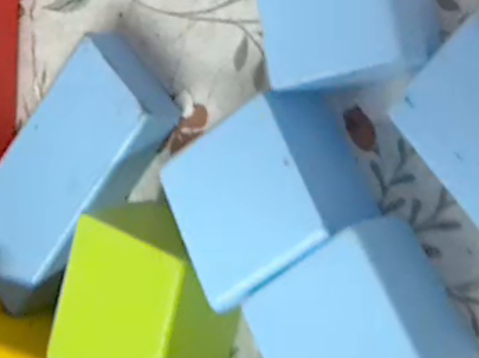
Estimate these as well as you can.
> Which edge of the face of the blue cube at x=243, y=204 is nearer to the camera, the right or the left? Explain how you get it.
Normal (right, down, forward): (-0.51, 0.03, -0.86)
Result: right
